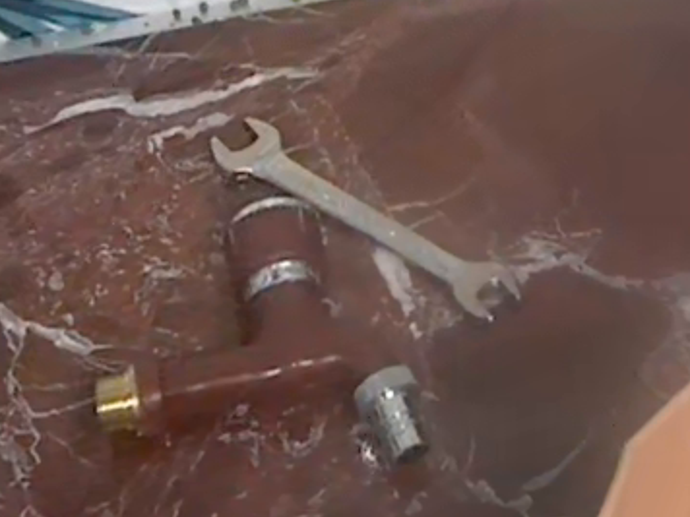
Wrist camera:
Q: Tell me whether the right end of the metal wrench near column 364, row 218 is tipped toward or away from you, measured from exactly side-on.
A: Toward.
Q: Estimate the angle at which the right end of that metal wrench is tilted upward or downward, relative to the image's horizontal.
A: Down by 31°.
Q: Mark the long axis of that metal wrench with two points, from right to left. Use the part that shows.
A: column 510, row 306 and column 218, row 131
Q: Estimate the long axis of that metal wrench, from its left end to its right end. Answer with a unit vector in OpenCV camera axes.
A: x=0.80, y=0.46, z=-0.38
